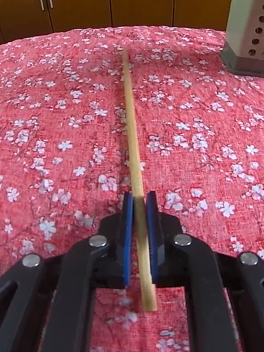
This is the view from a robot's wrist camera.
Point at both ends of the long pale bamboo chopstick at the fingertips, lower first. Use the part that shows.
(x=149, y=311) and (x=124, y=47)
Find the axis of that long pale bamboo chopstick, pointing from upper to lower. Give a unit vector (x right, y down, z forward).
[0.07, 0.84, -0.53]
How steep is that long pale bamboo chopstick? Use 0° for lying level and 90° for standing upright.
2°
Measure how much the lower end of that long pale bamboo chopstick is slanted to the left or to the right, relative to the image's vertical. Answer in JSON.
{"direction": "right", "degrees": 5}
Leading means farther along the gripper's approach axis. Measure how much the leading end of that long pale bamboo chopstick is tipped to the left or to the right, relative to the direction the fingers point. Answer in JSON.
{"direction": "left", "degrees": 6}
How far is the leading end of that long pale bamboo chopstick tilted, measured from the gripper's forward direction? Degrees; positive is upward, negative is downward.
35
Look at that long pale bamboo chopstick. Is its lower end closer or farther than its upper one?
Closer
